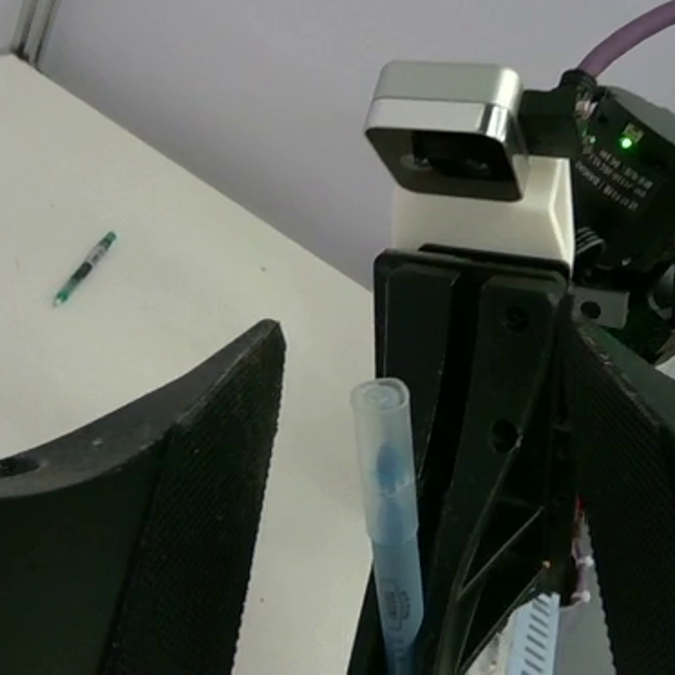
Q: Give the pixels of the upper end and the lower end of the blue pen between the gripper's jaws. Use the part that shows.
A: (383, 379) and (405, 674)
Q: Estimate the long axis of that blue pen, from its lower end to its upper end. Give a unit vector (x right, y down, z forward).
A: x=-0.09, y=-0.85, z=-0.52
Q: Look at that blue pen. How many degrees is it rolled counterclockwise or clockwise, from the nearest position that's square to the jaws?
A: 2 degrees counterclockwise
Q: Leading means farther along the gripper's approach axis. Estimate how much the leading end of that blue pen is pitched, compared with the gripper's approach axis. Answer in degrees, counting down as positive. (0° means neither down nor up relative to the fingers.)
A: -64
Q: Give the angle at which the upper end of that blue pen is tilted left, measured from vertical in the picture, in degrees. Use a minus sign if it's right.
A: 4
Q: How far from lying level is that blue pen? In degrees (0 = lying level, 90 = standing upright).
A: 58 degrees
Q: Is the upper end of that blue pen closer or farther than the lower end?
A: Closer
